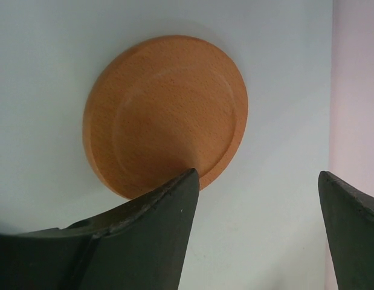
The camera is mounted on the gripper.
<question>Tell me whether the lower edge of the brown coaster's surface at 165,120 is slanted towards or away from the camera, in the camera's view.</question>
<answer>away</answer>
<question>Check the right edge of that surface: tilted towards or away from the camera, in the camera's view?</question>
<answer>away</answer>
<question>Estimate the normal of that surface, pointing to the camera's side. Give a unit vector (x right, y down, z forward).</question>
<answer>(0.48, 0.36, -0.80)</answer>
